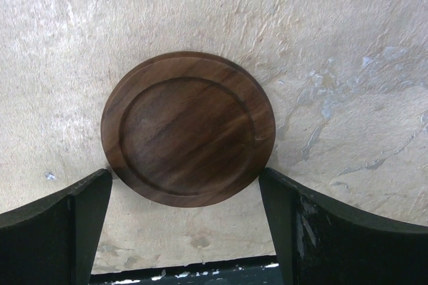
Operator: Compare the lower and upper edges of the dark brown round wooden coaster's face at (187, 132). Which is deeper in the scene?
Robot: the lower edge
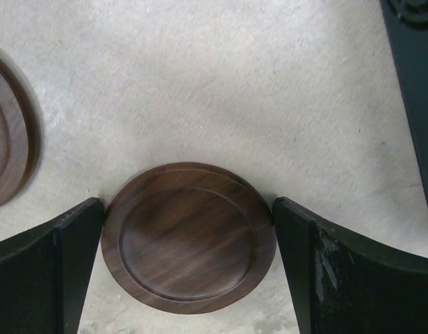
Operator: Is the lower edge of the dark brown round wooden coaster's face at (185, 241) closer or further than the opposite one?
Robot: further
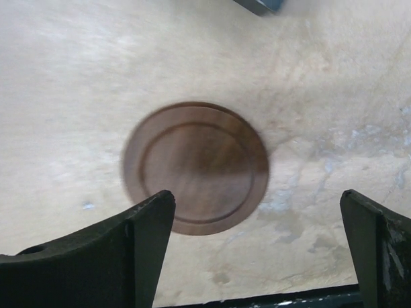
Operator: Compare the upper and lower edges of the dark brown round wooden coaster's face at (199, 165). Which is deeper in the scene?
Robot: the lower edge
